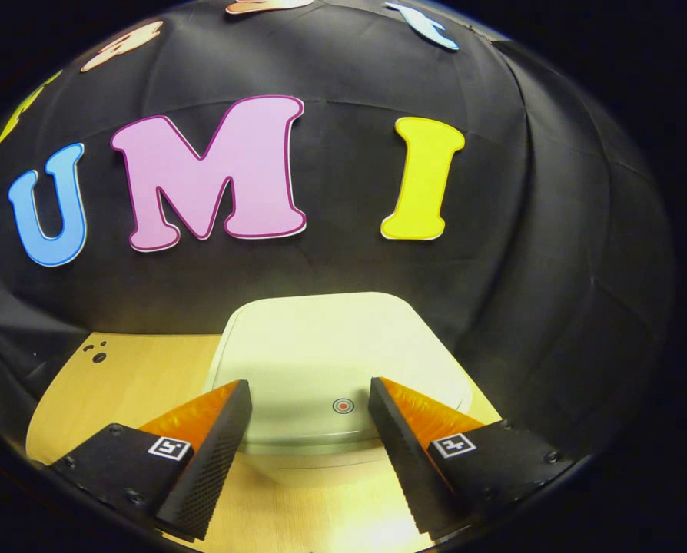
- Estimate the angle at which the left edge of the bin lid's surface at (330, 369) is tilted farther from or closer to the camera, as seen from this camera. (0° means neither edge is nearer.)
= 1 deg closer to the camera
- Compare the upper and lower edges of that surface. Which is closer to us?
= The lower edge
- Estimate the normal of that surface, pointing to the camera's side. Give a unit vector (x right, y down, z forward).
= x=0.02, y=-0.91, z=-0.42
